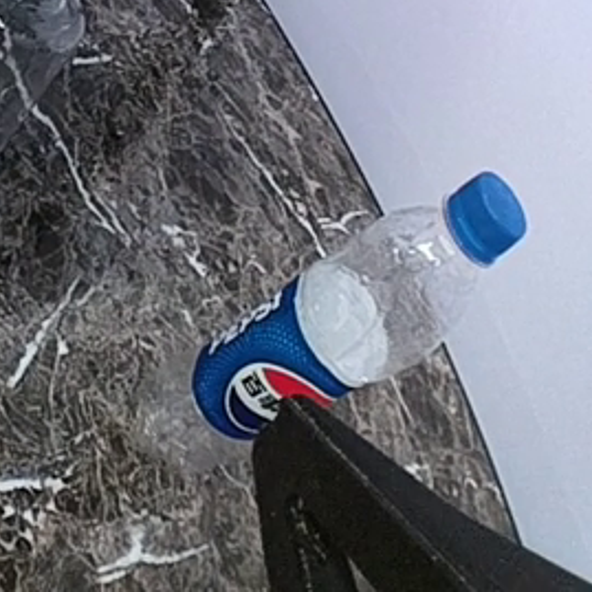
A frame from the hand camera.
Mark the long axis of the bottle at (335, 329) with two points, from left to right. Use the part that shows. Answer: (142, 440) and (517, 199)
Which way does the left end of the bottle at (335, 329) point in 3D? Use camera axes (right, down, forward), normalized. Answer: x=-0.70, y=0.47, z=0.54
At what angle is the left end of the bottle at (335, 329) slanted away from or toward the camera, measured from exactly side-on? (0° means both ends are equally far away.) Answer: 35 degrees away
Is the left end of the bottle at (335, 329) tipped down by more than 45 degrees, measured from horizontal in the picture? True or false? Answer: false
